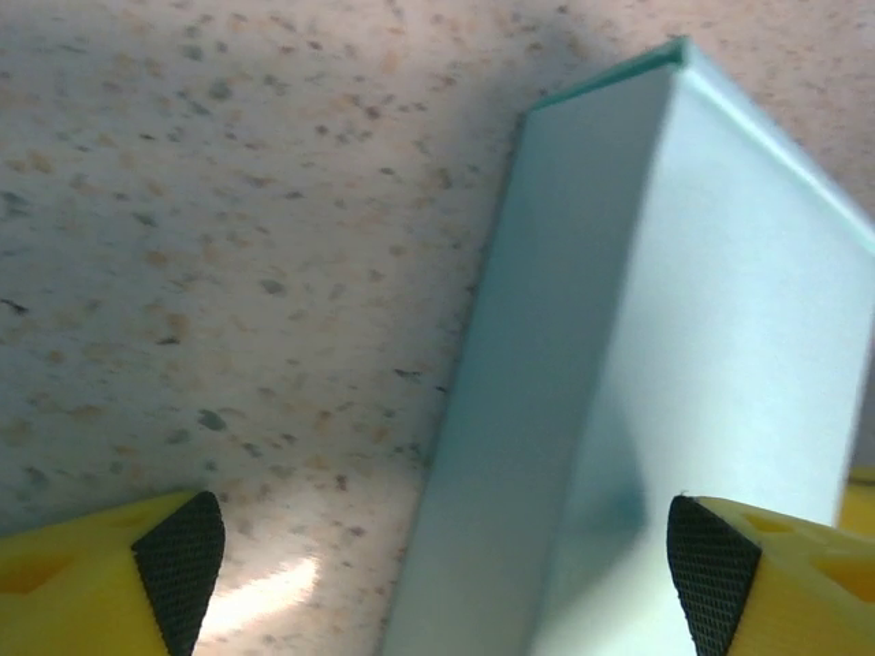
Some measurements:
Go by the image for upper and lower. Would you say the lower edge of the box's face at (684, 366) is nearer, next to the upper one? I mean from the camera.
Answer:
No
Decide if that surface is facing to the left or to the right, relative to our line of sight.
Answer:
Right
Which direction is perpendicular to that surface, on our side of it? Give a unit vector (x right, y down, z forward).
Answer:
(0.51, 0.08, -0.85)
